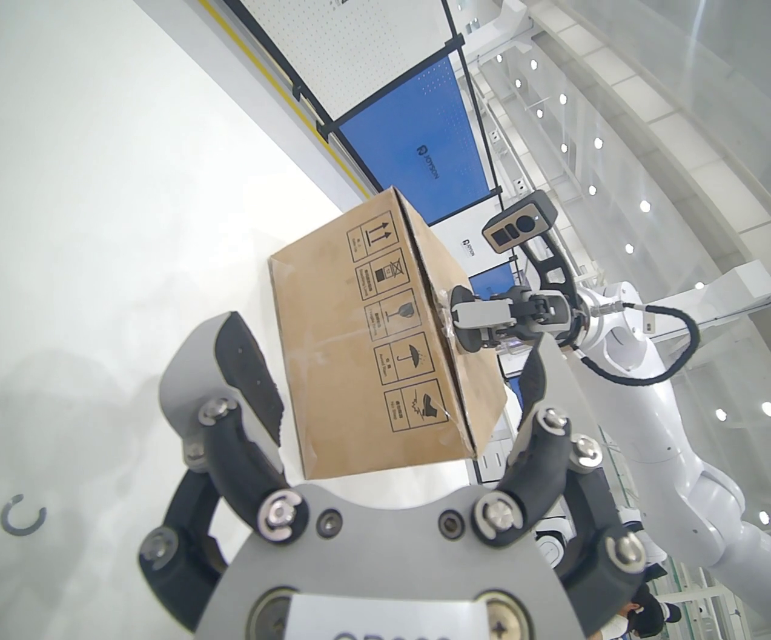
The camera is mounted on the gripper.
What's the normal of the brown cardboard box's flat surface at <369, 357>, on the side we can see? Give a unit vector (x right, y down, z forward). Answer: [-0.38, -0.14, -0.91]
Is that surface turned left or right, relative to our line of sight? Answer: left
